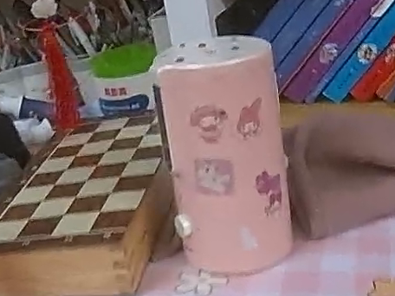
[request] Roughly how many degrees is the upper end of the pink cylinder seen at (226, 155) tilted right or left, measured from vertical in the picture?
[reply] 7 deg left
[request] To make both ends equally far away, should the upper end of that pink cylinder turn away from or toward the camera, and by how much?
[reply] Turn it 23 deg away from the camera
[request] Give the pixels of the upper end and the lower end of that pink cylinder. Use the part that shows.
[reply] (211, 38) and (241, 273)
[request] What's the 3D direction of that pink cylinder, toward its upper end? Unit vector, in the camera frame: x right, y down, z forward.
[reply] x=-0.14, y=-0.92, z=-0.36
